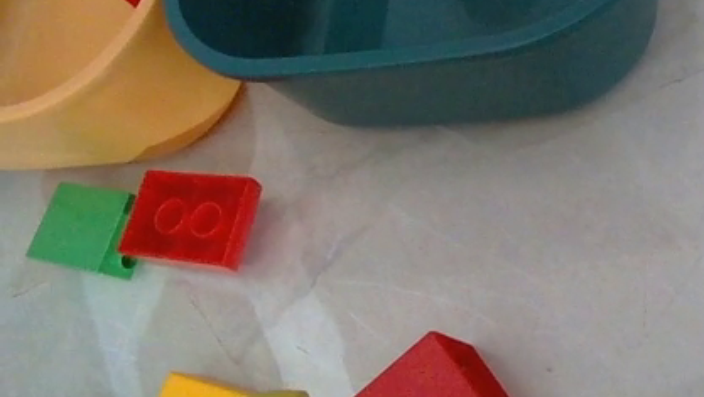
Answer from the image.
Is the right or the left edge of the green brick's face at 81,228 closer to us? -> Right.
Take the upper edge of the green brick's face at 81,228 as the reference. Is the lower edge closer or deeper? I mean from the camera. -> Closer.
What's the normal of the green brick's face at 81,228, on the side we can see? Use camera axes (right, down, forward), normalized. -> x=-0.49, y=-0.31, z=-0.82
